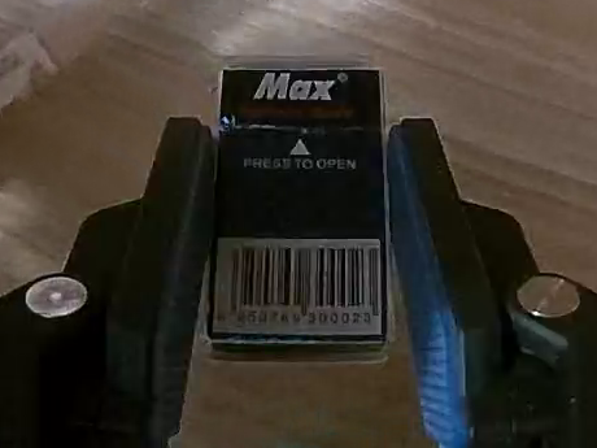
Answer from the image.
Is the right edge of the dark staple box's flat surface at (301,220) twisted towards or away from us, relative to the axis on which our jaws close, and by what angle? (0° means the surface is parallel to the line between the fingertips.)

Away by 2 deg.

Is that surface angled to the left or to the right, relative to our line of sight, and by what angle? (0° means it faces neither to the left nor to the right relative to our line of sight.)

Right by 3 deg.

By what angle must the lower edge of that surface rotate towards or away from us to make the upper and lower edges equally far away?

Turn it away from us by 23 deg.

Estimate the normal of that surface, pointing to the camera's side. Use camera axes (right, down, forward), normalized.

x=0.04, y=-0.39, z=-0.92

